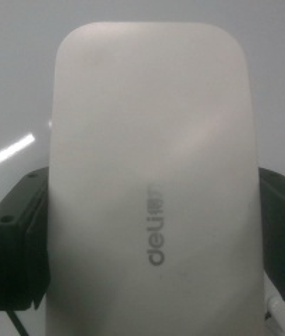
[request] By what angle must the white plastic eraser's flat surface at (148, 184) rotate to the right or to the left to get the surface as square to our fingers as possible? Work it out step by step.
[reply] Normal (right, down, forward): (0.08, -0.16, -0.98)
Fingers: (-0.07, -0.30, 0.95)
Result: turn it left by 1 degree
